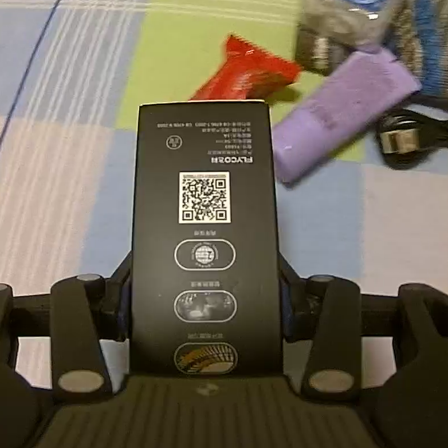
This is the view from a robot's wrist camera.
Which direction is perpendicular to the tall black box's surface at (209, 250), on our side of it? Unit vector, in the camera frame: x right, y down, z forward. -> [0.00, -0.22, -0.98]
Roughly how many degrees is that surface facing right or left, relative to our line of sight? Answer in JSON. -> {"direction": "left", "degrees": 2}
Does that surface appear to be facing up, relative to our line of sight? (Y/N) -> Y
